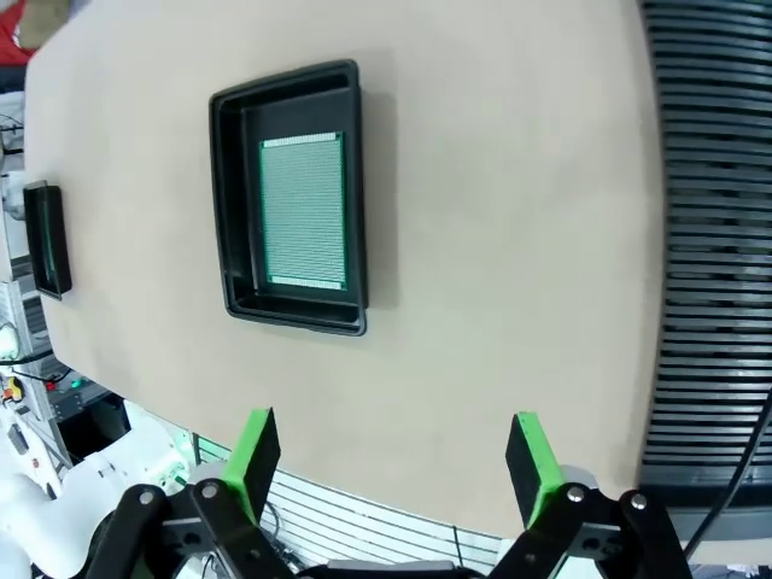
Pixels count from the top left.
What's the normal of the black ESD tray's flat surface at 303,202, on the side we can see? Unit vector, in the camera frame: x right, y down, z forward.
(-0.41, 0.25, -0.88)
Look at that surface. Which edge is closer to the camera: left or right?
right
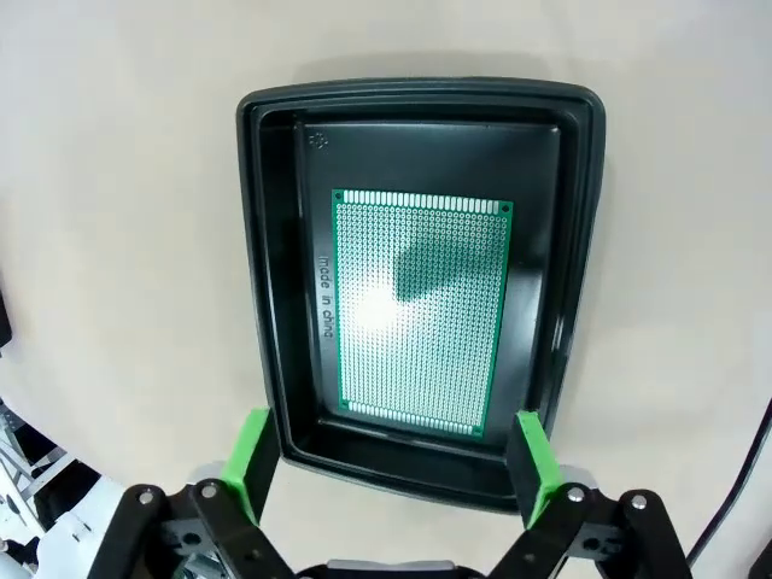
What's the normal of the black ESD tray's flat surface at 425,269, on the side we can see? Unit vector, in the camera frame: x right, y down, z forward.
(-0.30, 0.35, -0.89)
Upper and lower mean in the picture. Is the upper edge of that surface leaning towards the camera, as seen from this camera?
yes
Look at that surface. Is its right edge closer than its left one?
yes
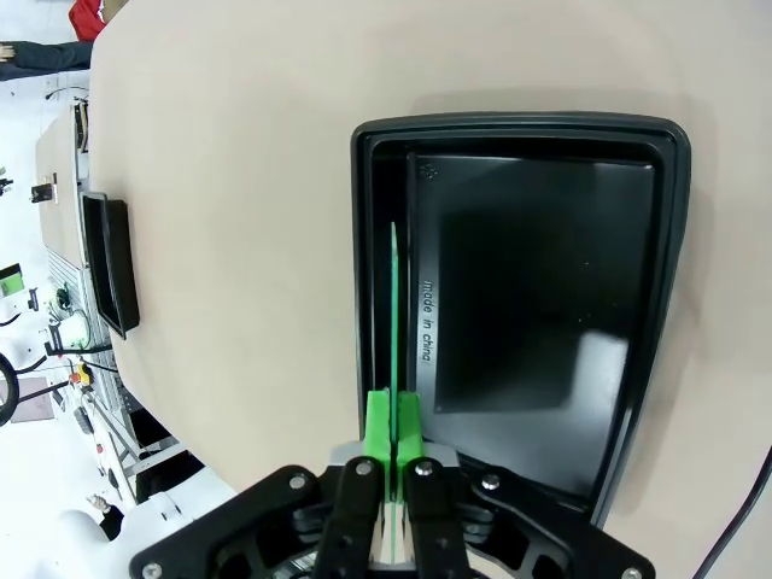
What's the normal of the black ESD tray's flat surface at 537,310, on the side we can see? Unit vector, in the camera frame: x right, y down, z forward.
(-0.60, 0.22, -0.76)
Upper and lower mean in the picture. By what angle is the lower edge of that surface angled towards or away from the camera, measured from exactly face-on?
16° away
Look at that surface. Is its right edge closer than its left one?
yes
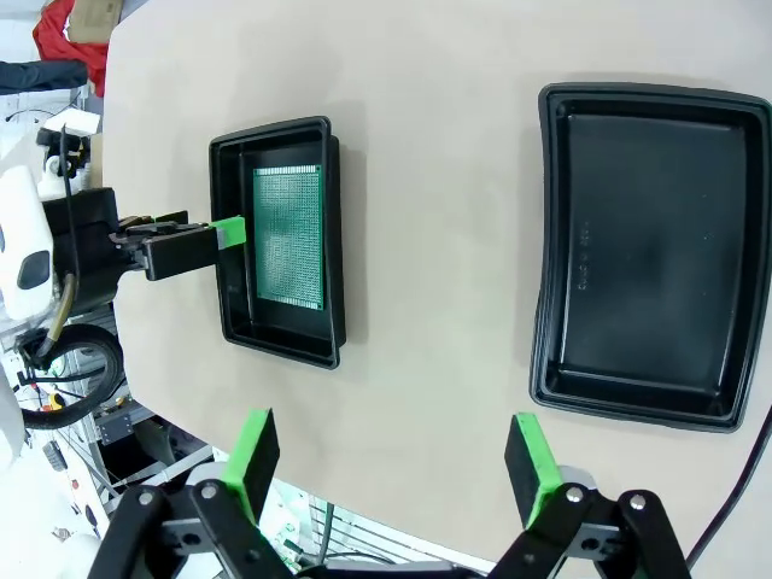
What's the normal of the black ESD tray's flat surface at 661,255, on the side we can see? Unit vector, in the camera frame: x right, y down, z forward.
(-0.50, 0.19, -0.85)
